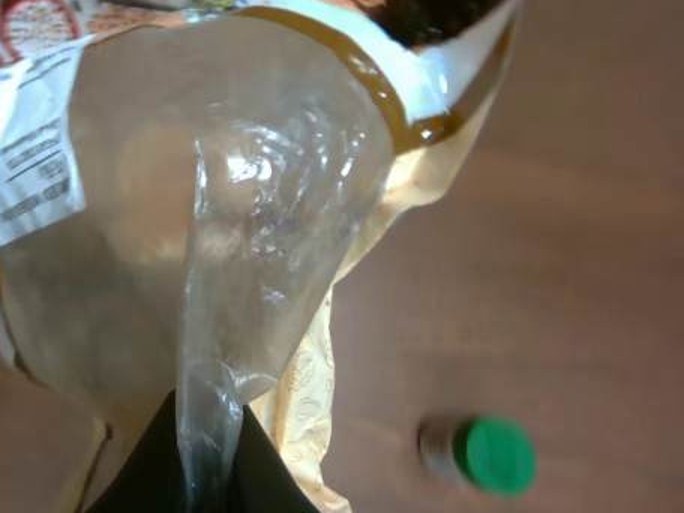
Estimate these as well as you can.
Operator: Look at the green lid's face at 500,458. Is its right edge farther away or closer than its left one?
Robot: farther away
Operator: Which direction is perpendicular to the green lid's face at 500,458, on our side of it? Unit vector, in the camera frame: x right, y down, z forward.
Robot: (0.35, -0.30, -0.89)
